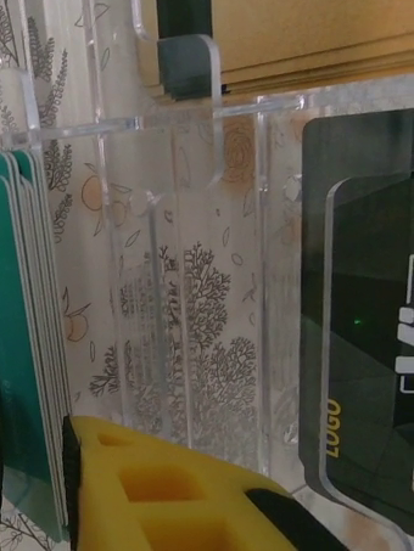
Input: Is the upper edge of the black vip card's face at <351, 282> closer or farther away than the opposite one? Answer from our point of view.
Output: Closer.
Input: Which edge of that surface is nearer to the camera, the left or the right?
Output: Right.
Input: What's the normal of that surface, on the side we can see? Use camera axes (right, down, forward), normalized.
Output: (-0.53, 0.27, -0.80)
